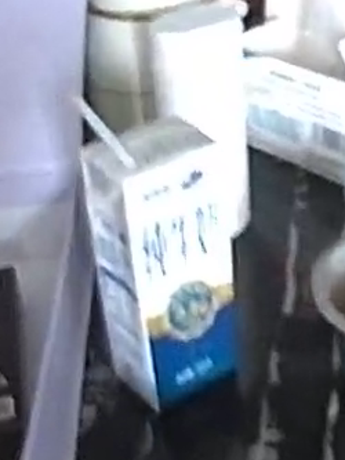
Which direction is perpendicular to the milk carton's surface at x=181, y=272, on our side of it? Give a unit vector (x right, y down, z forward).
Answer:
x=0.53, y=0.40, z=-0.75
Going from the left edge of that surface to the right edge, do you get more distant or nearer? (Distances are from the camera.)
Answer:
More distant
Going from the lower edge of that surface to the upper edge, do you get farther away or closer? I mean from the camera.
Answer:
Closer
